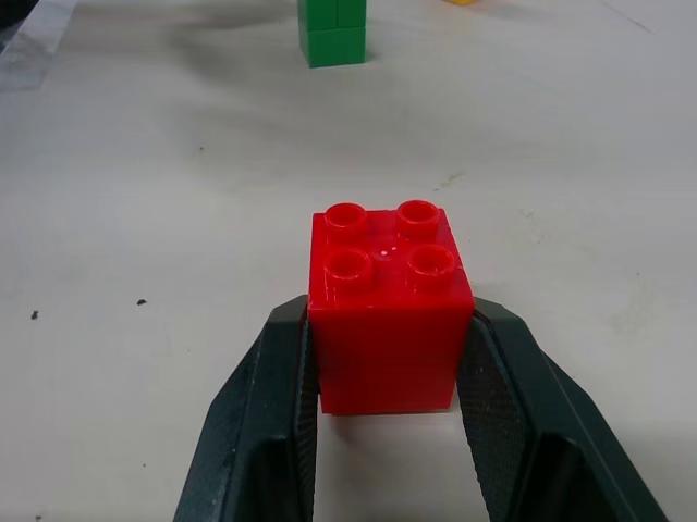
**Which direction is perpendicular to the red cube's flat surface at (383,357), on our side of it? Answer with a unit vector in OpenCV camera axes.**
[0.06, 0.64, -0.76]

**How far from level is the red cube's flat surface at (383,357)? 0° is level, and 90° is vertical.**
82°

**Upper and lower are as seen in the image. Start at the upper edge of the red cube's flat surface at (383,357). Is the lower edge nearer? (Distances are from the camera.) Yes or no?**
no

